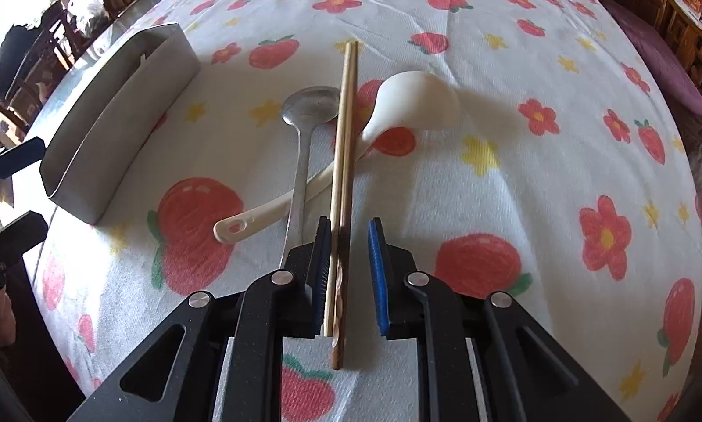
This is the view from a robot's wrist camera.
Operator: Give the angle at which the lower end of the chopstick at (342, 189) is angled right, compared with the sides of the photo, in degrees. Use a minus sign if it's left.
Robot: -3
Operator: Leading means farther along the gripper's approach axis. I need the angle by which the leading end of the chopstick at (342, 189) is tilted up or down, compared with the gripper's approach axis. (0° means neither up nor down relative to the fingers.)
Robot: up by 46°
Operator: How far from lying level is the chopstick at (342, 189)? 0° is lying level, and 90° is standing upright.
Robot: 3°
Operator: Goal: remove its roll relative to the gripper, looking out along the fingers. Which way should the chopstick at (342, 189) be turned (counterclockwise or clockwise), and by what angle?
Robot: turn it counterclockwise by 3°
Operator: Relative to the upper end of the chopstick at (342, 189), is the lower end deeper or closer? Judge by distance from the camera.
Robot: closer
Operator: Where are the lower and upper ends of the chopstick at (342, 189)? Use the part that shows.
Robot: (335, 337) and (350, 41)
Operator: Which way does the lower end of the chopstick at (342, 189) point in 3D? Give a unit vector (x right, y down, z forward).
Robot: [-0.04, 0.95, -0.31]
